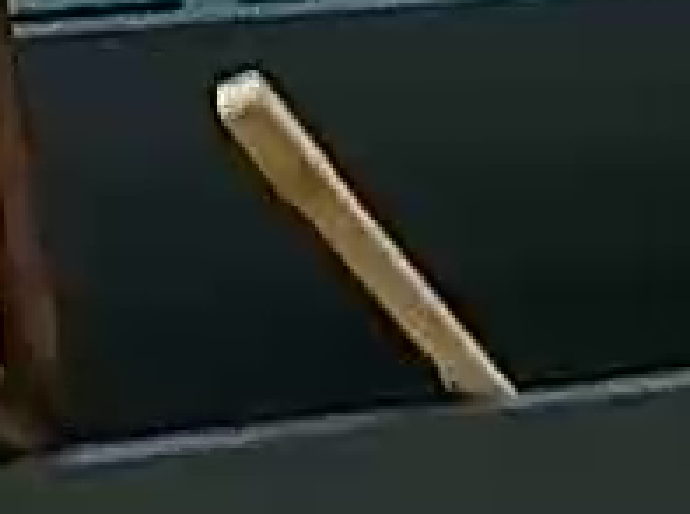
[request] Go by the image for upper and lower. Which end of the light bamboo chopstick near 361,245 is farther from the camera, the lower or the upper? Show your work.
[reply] Ends: upper 221,82; lower 500,407
Axis, lower to upper (right, down, forward): [-0.47, -0.54, -0.70]
Result: Lower.
